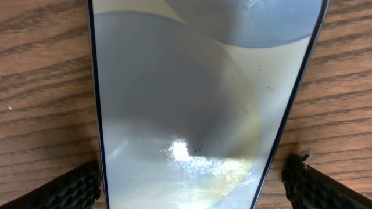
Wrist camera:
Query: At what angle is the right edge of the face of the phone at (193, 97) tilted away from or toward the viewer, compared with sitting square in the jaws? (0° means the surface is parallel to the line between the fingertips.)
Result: 1 degree away
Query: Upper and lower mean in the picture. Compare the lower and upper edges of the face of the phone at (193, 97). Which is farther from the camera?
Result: lower
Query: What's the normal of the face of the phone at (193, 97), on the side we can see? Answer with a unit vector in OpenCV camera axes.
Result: (0.02, 0.39, -0.92)
